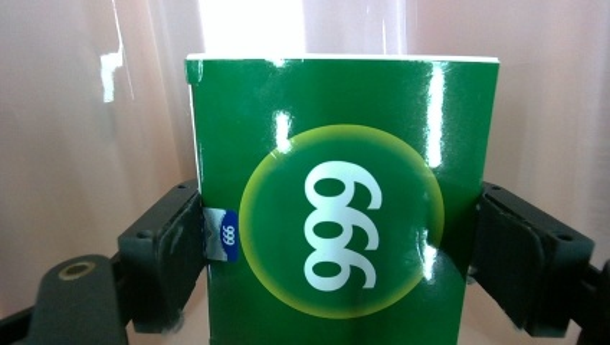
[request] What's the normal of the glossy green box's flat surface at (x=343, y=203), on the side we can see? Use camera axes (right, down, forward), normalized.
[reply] (-0.02, 0.23, -0.97)
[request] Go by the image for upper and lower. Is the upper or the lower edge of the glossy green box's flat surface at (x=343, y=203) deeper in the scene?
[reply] The lower edge.
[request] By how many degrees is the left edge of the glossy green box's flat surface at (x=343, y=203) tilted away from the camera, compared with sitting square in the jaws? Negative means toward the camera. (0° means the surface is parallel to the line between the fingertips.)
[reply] 2
